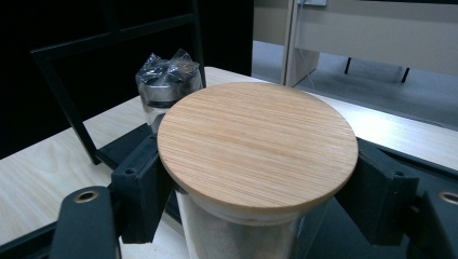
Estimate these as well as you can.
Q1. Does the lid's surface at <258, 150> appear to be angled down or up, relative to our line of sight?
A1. up

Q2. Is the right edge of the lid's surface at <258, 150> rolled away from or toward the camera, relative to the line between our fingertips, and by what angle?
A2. away by 1 degree

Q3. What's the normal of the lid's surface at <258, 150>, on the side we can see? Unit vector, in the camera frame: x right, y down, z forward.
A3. x=0.02, y=-0.78, z=-0.63

